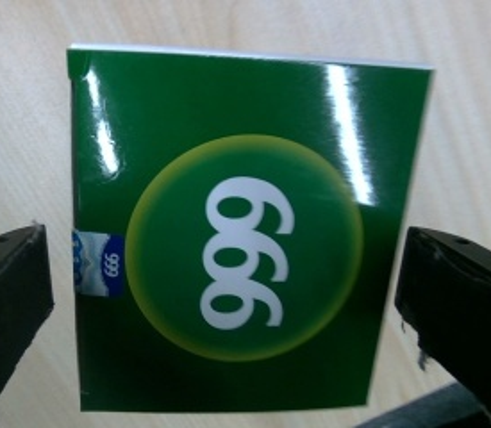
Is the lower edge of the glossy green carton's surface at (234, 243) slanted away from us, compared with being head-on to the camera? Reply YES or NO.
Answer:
YES
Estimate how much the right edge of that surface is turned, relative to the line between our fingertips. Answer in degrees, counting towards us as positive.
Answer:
-4
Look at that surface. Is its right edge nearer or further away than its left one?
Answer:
Further away.
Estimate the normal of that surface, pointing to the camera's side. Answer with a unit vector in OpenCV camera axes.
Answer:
x=0.21, y=0.26, z=-0.94
